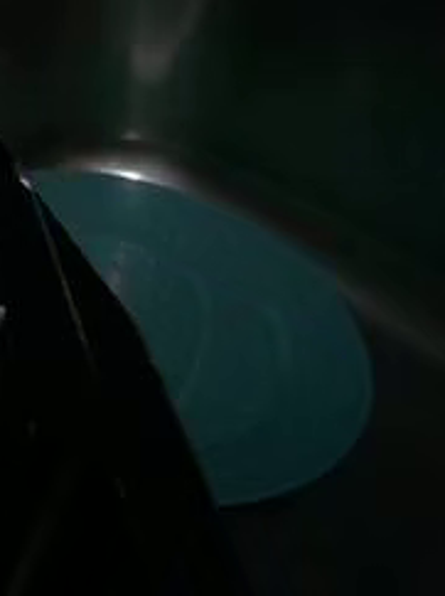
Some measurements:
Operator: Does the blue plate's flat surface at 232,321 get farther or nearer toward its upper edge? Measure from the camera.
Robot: Farther
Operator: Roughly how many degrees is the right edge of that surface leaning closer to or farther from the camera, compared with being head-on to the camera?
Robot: 0 degrees
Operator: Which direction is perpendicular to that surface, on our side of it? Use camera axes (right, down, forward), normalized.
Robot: x=-0.01, y=-0.67, z=-0.74
